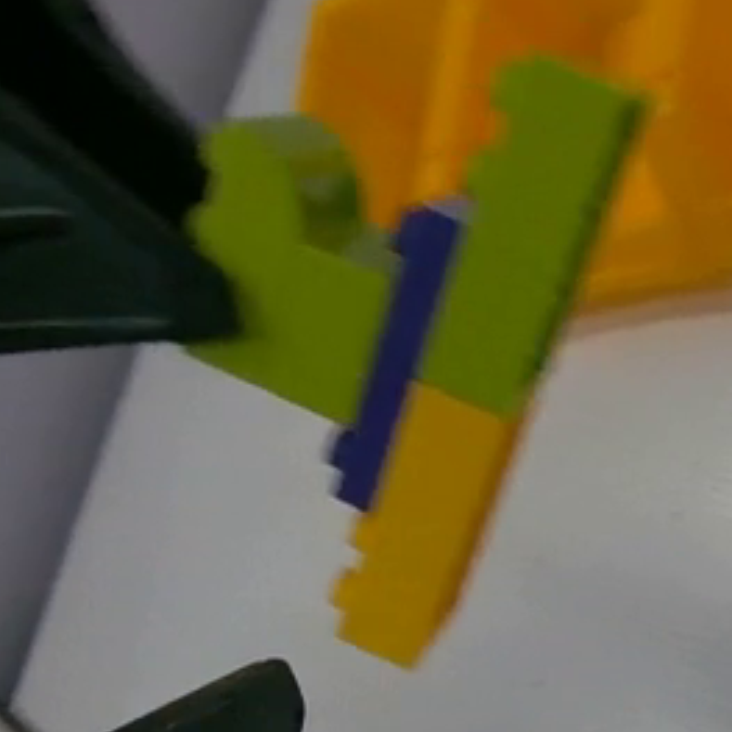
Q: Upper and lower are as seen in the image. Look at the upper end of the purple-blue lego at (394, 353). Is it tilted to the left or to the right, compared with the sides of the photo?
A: right
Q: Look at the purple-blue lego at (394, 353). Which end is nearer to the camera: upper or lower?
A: upper
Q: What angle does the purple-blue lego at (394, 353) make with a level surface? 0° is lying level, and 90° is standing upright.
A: 16°
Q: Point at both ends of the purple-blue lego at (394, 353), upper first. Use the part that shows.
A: (444, 195) and (346, 506)
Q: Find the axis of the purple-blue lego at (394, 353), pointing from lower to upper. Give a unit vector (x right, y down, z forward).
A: x=0.28, y=-0.89, z=-0.37
